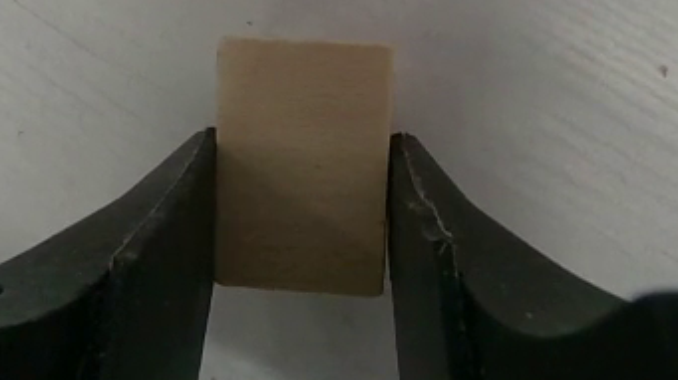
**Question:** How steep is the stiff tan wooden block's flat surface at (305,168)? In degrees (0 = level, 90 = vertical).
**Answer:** 6 degrees

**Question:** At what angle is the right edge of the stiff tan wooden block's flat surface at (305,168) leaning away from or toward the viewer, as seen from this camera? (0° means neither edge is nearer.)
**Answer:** 6 degrees toward the viewer

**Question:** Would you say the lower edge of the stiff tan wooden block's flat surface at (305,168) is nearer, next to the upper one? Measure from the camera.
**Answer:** No

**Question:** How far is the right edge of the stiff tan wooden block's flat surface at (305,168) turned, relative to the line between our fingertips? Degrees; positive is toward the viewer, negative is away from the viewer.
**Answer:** 3

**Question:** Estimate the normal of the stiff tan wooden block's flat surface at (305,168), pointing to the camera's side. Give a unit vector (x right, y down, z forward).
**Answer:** (-0.06, 0.24, -0.97)

